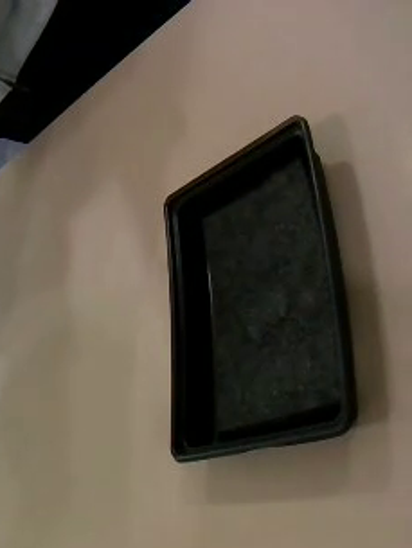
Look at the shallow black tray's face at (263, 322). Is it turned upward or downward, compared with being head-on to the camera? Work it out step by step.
Normal (right, down, forward): x=-0.71, y=-0.29, z=-0.64
Result: up
